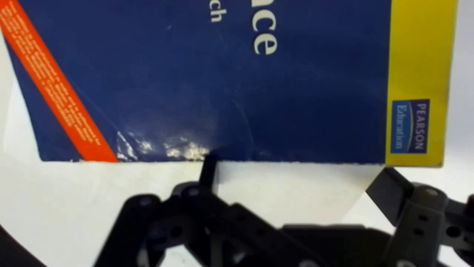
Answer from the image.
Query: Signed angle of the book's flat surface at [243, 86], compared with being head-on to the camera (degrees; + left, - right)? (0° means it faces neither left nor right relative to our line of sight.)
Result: 14
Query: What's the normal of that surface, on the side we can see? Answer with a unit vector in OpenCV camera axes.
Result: [-0.26, 0.29, -0.92]
